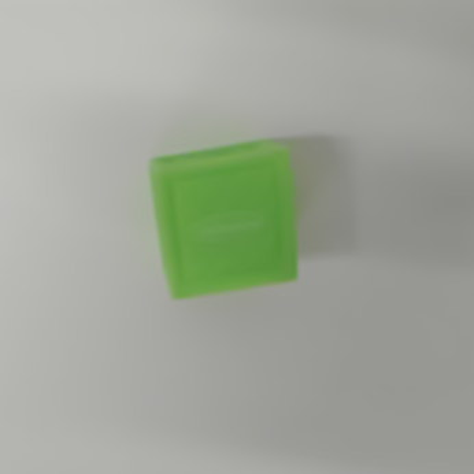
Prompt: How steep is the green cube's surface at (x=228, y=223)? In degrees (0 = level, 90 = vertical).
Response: 1°

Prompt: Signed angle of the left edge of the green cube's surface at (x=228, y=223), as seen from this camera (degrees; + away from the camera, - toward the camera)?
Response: -8

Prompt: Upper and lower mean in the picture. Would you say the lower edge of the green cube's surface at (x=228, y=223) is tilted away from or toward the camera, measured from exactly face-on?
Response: away

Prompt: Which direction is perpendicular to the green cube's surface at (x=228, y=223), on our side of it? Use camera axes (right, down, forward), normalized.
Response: [0.14, 0.16, -0.98]

